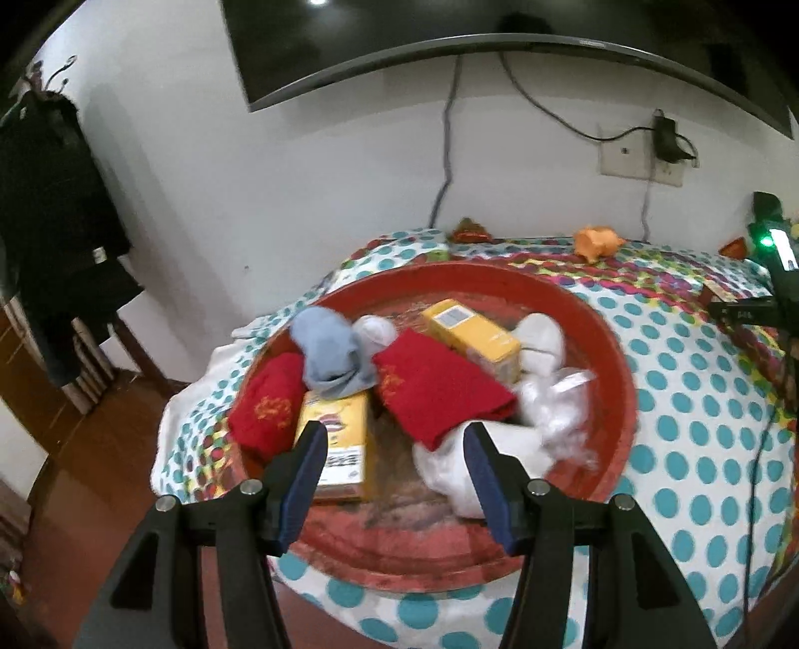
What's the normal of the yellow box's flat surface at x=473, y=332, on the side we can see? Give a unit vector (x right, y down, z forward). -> [-0.21, -0.78, -0.59]
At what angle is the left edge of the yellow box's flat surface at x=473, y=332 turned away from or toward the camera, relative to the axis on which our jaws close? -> Away from the camera by 13°
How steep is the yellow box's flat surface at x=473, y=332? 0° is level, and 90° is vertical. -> 1°
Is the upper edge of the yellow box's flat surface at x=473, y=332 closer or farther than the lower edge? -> Farther
